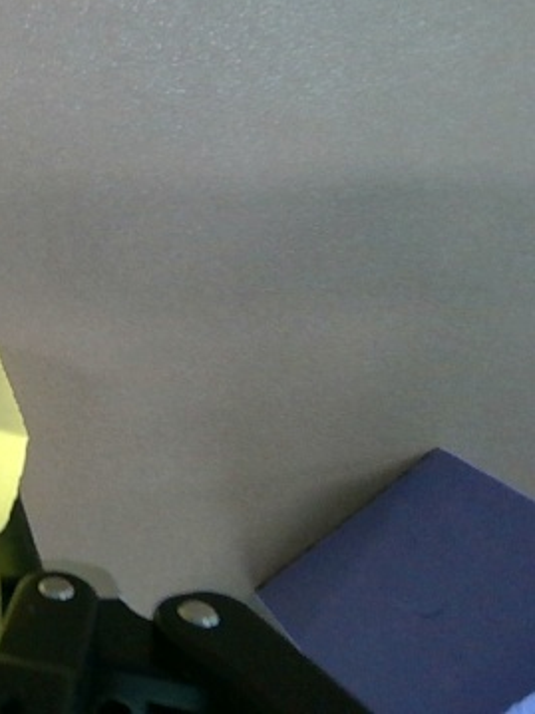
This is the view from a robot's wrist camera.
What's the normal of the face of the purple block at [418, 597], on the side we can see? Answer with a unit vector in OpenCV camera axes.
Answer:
(-0.52, -0.68, -0.52)
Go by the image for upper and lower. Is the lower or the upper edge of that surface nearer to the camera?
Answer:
The lower edge
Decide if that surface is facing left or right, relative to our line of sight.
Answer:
Left
